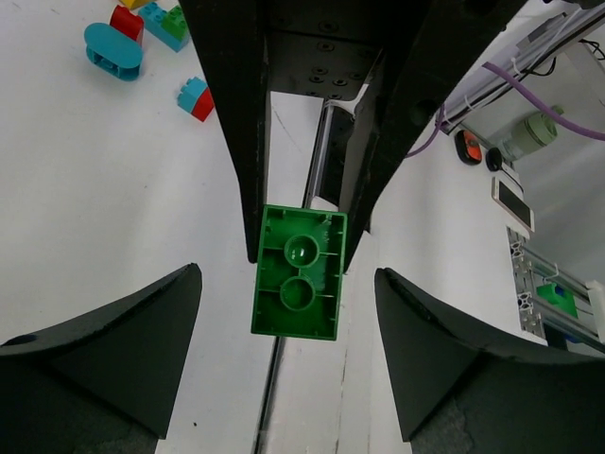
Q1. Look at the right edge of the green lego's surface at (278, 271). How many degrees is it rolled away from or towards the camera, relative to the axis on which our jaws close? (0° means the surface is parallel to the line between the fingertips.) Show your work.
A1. Normal (right, down, forward): (0.14, -0.14, -0.98)
Line between the fingertips: (1.00, 0.01, 0.00)
Result: Away from the camera by 8 deg

